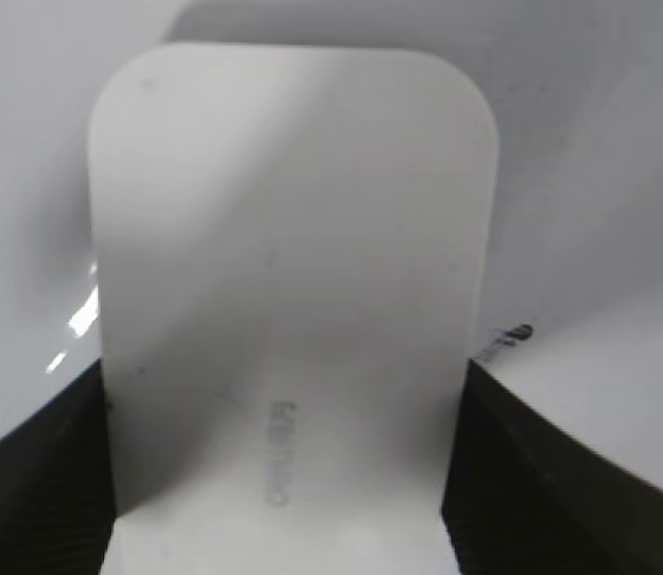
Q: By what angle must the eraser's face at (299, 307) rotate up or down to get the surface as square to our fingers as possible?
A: turn it 7° down
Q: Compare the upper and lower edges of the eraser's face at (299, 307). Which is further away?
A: lower
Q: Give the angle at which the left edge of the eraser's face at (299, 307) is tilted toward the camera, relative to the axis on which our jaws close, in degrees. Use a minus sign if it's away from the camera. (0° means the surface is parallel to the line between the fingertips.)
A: -2
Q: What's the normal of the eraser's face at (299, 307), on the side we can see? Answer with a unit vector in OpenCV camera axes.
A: [0.07, 0.33, -0.94]
